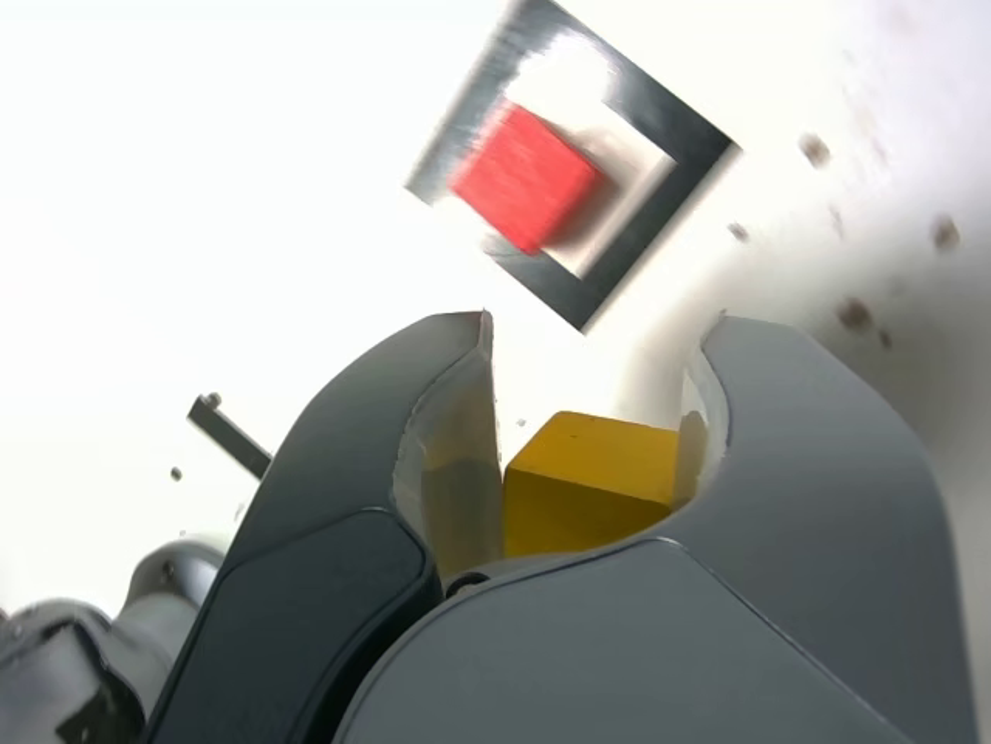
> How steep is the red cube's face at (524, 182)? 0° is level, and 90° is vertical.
1 degree
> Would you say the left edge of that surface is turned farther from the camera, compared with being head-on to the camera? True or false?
true
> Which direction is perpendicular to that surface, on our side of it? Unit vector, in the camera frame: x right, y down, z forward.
(-0.30, 0.27, -0.91)
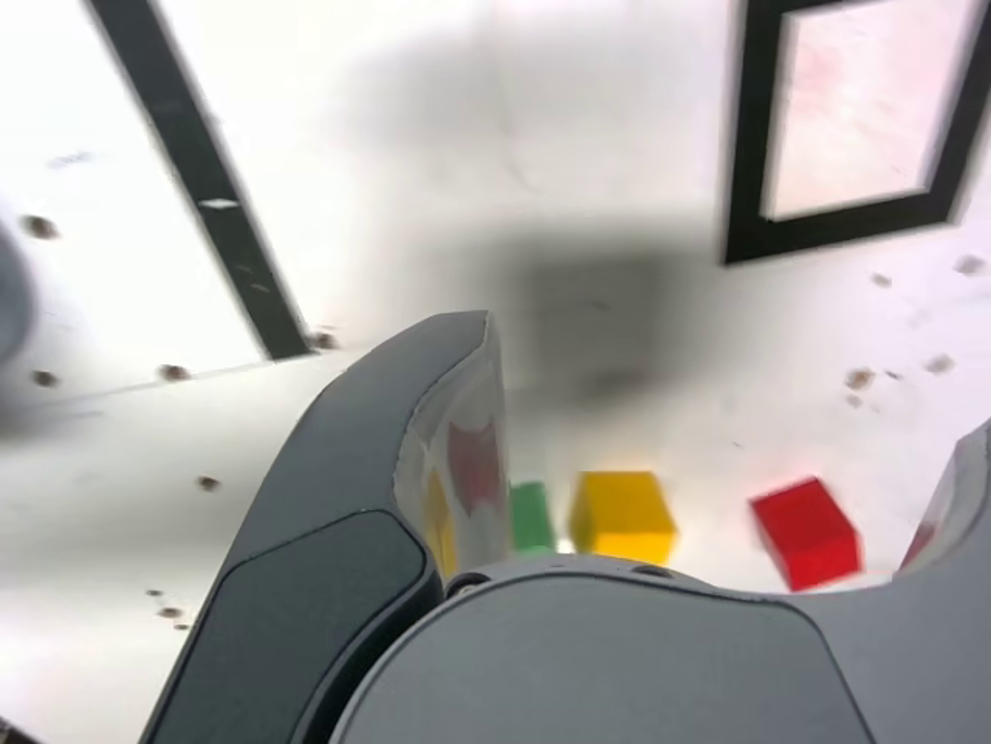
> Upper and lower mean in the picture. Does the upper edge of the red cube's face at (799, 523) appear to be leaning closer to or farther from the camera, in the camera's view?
farther from the camera
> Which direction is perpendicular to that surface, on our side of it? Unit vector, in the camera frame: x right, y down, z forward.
(-0.41, -0.65, -0.64)
